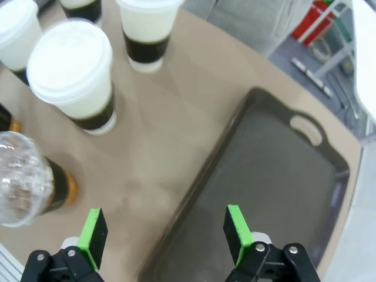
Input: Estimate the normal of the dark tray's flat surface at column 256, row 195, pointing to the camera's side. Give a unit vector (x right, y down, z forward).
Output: x=0.20, y=-0.24, z=-0.95
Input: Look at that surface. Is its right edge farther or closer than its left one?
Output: Farther
